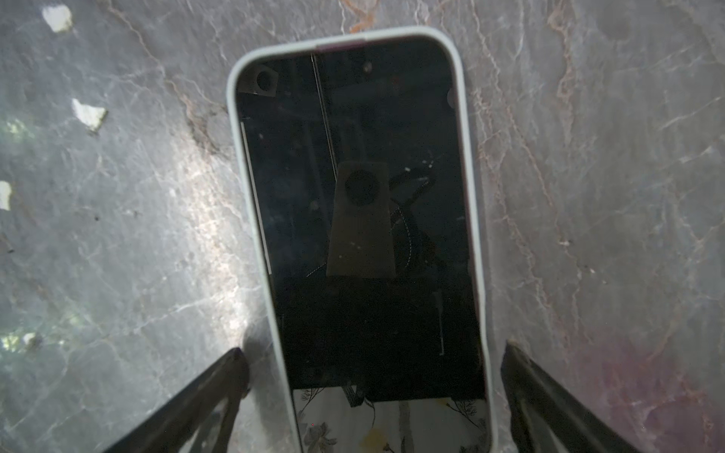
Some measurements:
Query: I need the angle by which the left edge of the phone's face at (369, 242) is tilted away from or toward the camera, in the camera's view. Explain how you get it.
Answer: Normal (right, down, forward): (0.01, 0.16, -0.99)
Result: Toward by 2°
